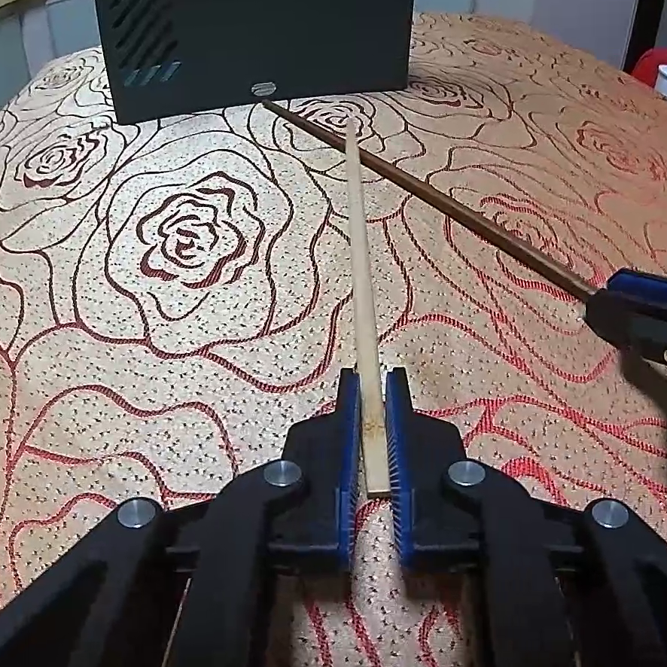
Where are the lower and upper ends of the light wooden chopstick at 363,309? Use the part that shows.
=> 378,498 and 349,120
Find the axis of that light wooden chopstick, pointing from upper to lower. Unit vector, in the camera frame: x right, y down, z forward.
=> [0.01, 0.77, -0.64]
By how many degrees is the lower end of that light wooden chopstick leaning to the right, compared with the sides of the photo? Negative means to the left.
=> 4
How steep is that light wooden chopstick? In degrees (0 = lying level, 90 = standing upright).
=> 0°.
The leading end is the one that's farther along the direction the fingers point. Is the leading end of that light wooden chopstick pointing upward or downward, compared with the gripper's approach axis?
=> Up.
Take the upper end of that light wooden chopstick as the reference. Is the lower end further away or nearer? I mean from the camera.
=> Nearer.
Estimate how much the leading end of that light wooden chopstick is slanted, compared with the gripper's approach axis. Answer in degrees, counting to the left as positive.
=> 3
